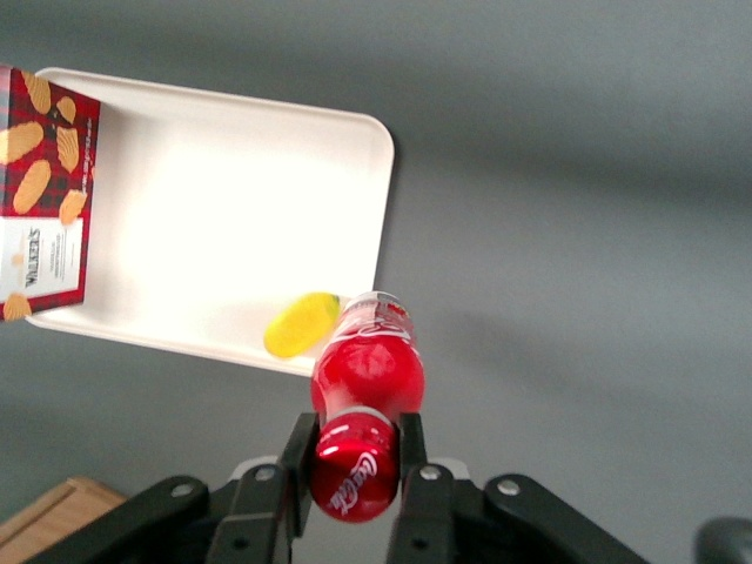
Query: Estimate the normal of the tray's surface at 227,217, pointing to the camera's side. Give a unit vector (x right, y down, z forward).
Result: [-0.06, 0.12, -0.99]
